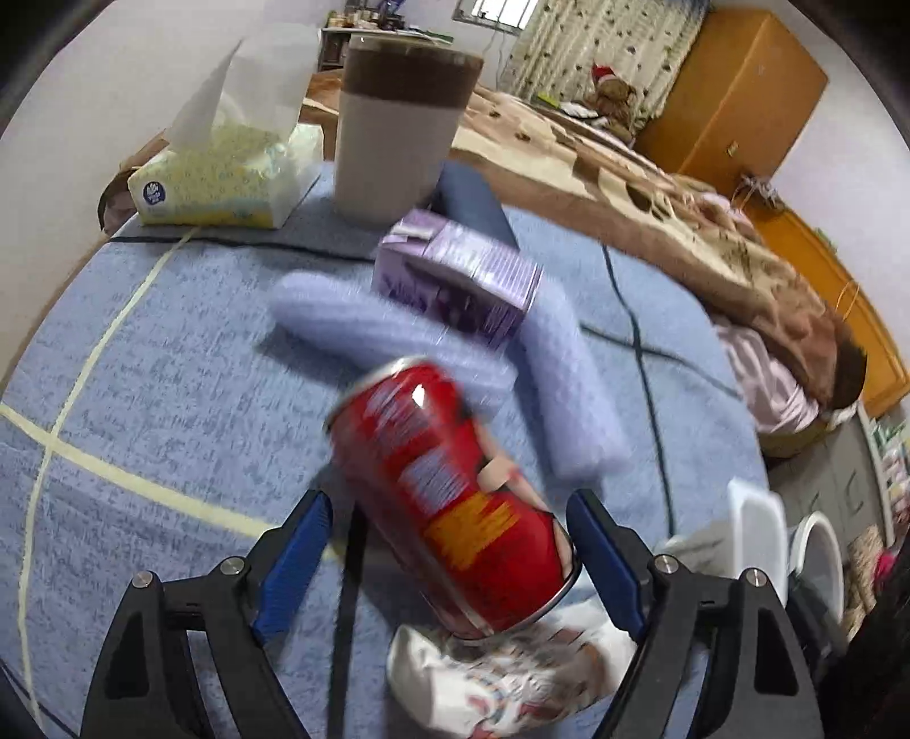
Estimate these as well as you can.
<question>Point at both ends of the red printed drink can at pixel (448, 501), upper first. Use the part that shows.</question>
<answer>(371, 374) and (530, 623)</answer>
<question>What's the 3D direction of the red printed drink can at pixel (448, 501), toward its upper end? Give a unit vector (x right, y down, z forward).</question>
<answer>[-0.53, -0.79, 0.30]</answer>
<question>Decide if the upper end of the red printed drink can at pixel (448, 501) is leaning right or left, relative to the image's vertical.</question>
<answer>left</answer>
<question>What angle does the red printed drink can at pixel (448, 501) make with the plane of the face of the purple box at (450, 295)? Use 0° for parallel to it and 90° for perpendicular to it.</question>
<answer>34 degrees</answer>
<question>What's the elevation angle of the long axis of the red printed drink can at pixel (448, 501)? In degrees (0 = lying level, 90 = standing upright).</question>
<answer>4 degrees</answer>
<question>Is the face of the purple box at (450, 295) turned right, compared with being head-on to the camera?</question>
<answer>nope</answer>
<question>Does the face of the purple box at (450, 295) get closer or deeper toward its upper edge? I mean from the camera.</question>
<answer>closer</answer>
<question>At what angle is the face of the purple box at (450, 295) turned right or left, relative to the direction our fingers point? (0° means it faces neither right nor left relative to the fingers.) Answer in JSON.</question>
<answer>{"direction": "left", "degrees": 20}</answer>
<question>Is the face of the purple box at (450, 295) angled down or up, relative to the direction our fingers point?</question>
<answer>down</answer>
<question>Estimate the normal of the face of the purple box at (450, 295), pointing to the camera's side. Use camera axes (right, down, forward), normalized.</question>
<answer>[-0.28, 0.62, -0.73]</answer>
